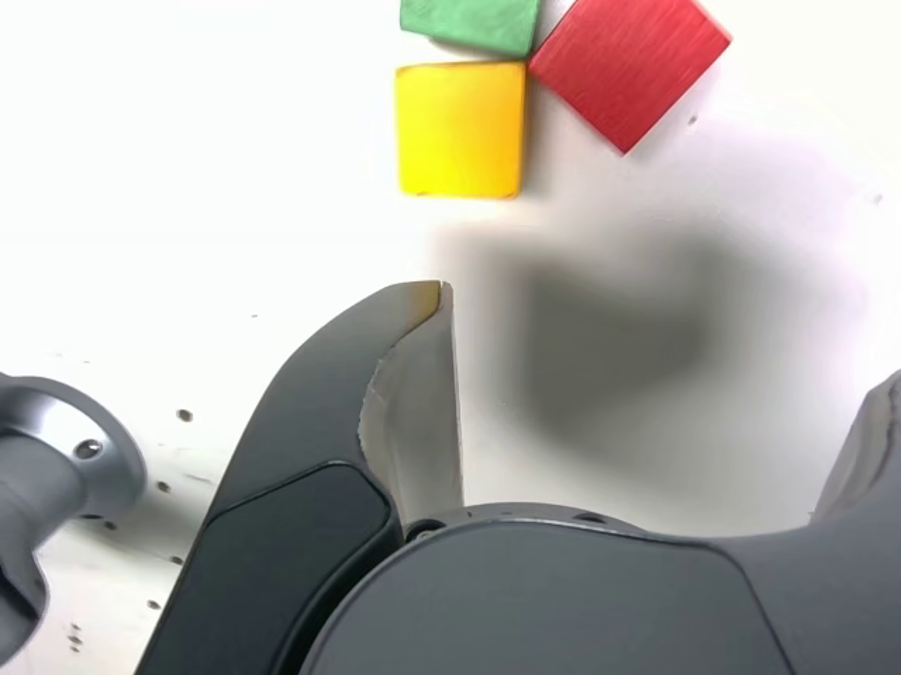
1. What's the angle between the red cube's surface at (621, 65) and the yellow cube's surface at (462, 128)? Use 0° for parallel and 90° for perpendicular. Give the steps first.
Normal (right, down, forward): (-0.21, 0.46, -0.86)
Other normal: (-0.15, 0.47, -0.87)
Result: 4 degrees
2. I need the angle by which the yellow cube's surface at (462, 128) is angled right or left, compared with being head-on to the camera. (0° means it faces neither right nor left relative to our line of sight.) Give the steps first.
Normal (right, down, forward): (-0.15, 0.47, -0.87)
Result: Left by 8 degrees
